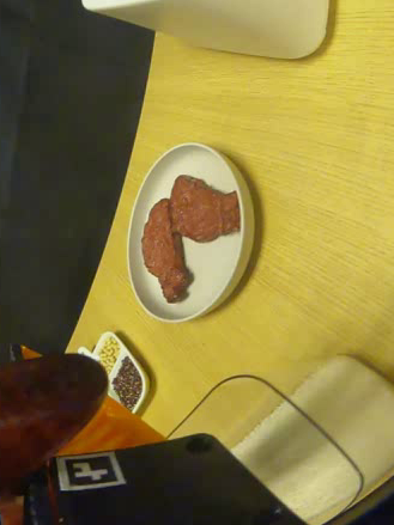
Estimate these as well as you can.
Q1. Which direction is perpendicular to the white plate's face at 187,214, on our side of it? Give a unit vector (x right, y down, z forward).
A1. x=-0.71, y=-0.01, z=-0.70

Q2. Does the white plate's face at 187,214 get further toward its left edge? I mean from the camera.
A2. Yep

